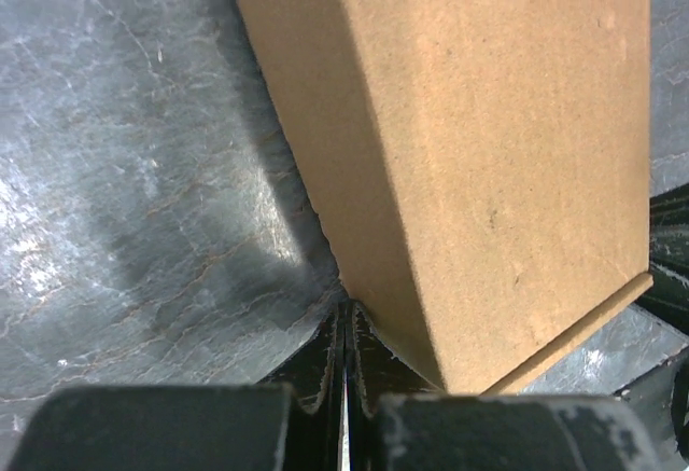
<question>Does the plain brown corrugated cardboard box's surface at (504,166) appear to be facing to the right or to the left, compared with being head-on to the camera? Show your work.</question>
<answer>Normal (right, down, forward): x=0.45, y=0.18, z=-0.87
Result: Right.</answer>
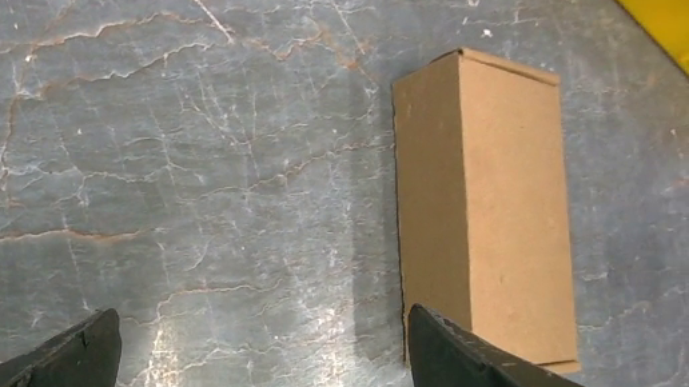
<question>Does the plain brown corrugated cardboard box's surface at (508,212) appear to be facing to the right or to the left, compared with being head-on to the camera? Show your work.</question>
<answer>Normal (right, down, forward): x=0.59, y=-0.17, z=-0.79
Result: Right.</answer>
